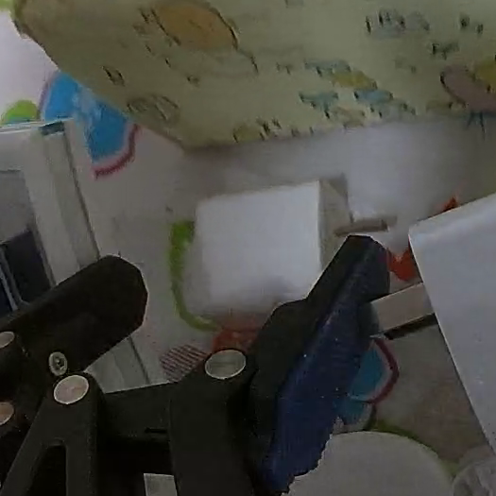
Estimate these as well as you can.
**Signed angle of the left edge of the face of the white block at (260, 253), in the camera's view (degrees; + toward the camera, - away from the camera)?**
-31

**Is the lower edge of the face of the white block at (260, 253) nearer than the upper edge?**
yep

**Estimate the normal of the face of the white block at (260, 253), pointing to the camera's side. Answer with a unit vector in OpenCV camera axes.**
x=-0.52, y=-0.25, z=-0.82

